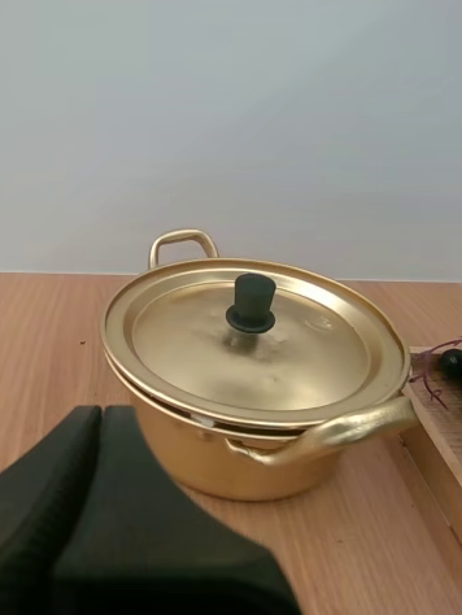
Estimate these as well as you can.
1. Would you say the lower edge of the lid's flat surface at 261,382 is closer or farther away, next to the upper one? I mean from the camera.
Closer
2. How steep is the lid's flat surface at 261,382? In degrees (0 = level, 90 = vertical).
1°
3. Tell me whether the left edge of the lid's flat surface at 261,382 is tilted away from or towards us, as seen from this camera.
Towards us
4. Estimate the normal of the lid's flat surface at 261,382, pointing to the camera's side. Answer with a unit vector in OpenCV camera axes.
(0.10, -0.87, -0.49)
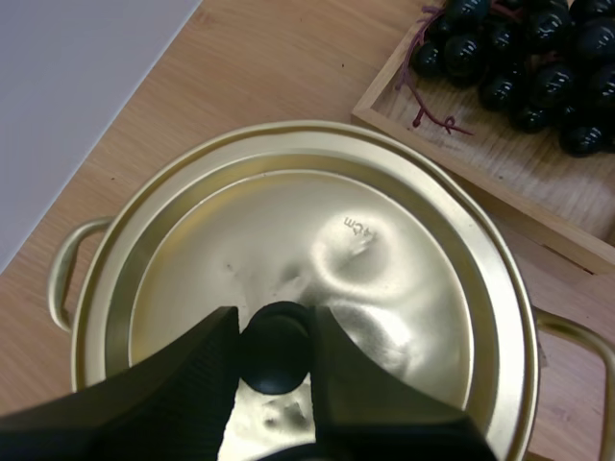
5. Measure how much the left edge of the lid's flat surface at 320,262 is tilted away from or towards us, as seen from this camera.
Away from us by 6°
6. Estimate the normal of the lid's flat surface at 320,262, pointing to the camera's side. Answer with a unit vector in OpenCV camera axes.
(-0.14, -0.09, -0.99)
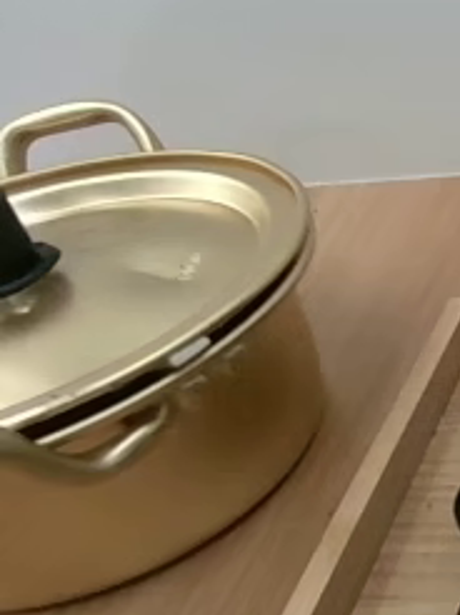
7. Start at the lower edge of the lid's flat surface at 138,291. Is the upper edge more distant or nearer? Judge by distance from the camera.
More distant
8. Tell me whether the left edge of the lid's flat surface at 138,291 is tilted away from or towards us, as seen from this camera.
Away from us
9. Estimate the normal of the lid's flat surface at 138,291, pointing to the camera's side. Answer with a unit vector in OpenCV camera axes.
(-0.31, -0.82, -0.48)
